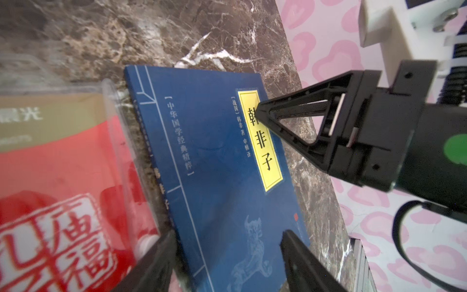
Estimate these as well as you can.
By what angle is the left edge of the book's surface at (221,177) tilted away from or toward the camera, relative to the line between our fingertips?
39° toward
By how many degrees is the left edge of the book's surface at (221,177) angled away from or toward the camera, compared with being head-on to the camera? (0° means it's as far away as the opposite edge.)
38° toward
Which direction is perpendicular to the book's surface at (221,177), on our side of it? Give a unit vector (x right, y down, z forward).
[0.67, -0.18, -0.72]
